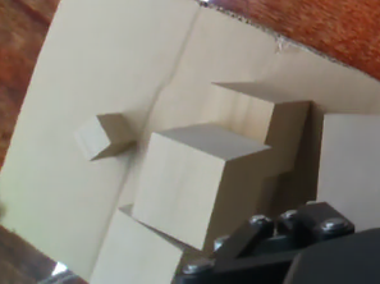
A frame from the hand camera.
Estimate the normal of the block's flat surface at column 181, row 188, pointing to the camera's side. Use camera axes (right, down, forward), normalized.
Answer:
[-0.60, 0.12, -0.79]
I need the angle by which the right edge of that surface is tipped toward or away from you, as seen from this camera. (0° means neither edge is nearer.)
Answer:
38 deg toward
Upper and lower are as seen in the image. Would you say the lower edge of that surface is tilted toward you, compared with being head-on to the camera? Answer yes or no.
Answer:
no
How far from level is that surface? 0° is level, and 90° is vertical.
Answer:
3 deg
